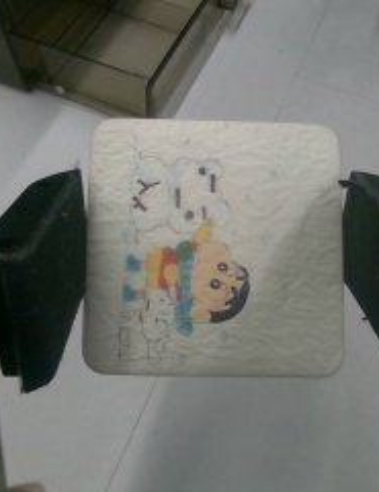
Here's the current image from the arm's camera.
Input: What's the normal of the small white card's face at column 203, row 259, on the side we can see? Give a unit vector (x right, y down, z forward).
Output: x=0.02, y=-0.12, z=-0.99
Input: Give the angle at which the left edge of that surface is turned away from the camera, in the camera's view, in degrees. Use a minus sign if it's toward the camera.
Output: -3
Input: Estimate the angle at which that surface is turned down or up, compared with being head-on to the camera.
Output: up by 5 degrees
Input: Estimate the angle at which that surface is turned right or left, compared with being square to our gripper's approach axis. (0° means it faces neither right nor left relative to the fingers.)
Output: right by 1 degree
